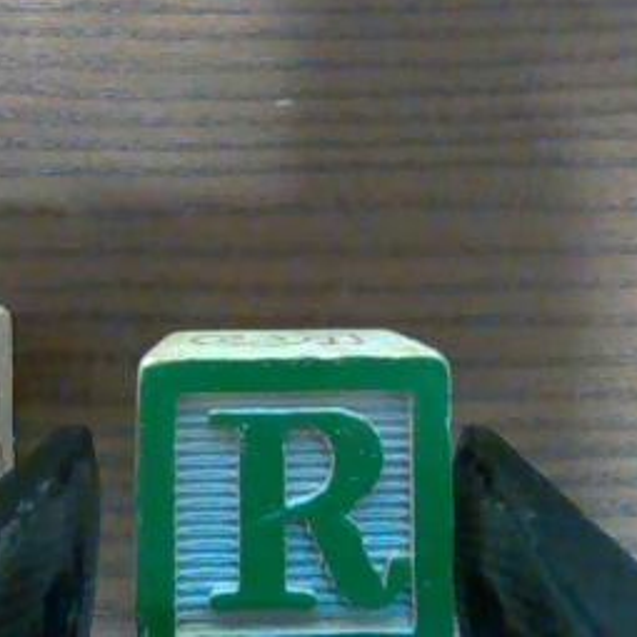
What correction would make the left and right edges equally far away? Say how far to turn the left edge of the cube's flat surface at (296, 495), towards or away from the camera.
turn it 1° away from the camera
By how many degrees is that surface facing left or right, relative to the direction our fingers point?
1° left
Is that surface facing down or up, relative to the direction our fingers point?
up
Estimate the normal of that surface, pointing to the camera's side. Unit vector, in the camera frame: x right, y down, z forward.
[0.05, -0.09, -1.00]
